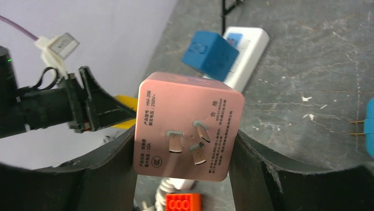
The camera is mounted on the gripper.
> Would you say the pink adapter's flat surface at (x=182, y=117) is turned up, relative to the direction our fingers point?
yep
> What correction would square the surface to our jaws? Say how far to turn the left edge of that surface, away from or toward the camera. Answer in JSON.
{"turn": "away", "degrees": 3}
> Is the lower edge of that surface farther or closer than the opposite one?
farther
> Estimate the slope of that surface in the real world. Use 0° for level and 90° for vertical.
60 deg
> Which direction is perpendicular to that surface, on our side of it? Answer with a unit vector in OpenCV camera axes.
[0.06, 0.23, -0.97]
